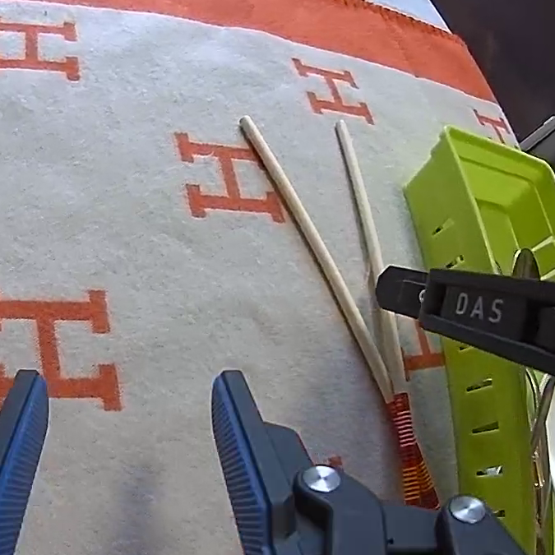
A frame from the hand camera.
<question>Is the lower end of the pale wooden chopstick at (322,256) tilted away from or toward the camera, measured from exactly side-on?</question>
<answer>toward</answer>
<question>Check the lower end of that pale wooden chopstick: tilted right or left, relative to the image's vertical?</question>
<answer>right</answer>
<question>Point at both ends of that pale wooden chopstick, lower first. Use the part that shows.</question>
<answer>(391,401) and (242,117)</answer>
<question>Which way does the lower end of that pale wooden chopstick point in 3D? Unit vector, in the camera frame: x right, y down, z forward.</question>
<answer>[0.45, 0.88, -0.15]</answer>
